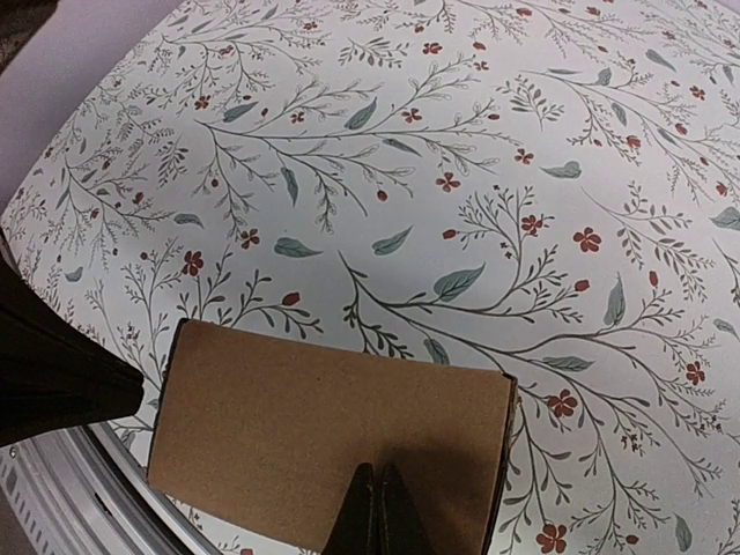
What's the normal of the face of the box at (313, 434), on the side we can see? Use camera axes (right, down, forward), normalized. x=-0.18, y=-0.37, z=-0.91
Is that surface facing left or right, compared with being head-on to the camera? left
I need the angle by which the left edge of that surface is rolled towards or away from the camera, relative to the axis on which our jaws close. 10 deg away
